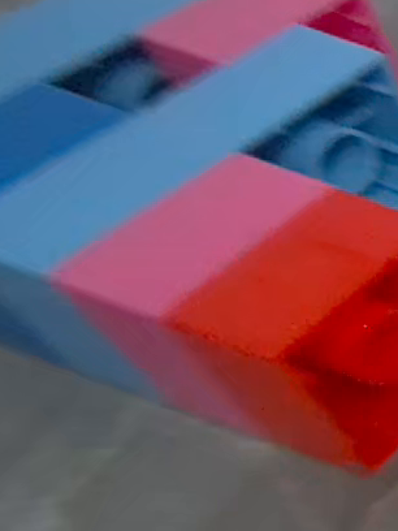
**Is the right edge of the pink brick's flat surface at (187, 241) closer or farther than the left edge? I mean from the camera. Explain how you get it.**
Normal (right, down, forward): x=-0.42, y=-0.67, z=-0.61
Result: Closer

